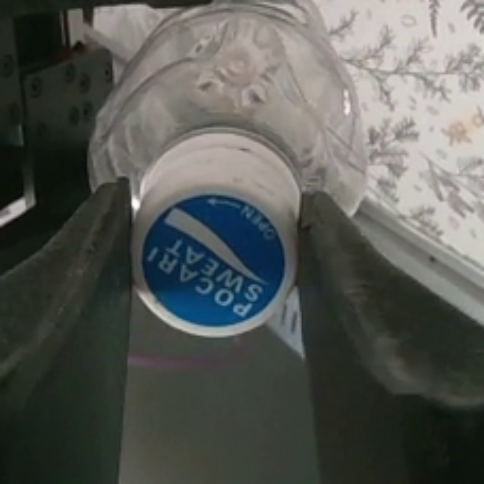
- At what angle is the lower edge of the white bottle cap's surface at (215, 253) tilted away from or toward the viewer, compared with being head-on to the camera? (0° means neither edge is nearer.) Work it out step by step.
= Normal (right, down, forward): (0.03, 0.40, -0.92)
Result: 24° away from the viewer
